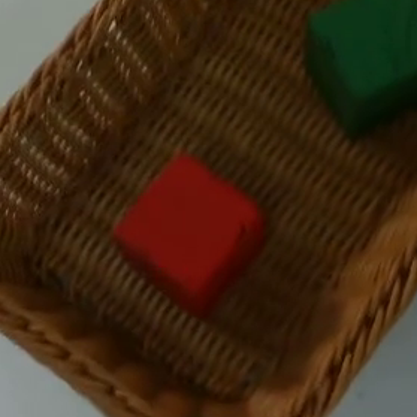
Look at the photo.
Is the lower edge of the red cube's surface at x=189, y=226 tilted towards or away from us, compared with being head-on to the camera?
towards us
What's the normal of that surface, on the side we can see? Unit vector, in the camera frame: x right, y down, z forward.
(-0.05, -0.35, -0.93)
